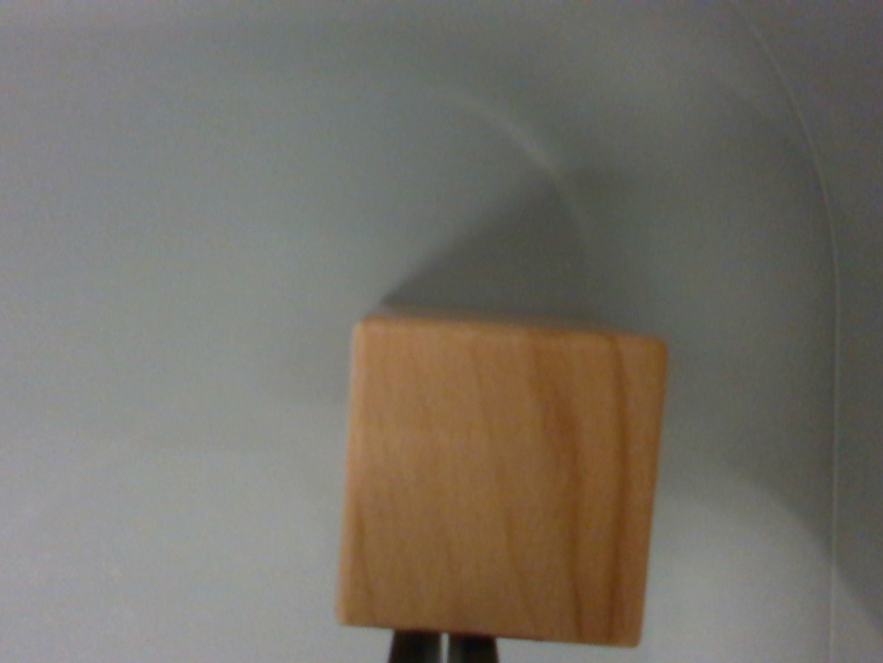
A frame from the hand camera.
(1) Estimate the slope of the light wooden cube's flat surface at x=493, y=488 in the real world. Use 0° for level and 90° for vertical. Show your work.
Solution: Normal (right, down, forward): x=-0.05, y=0.07, z=-1.00
Up: x=0.00, y=0.11, z=-0.99
Result: 3°
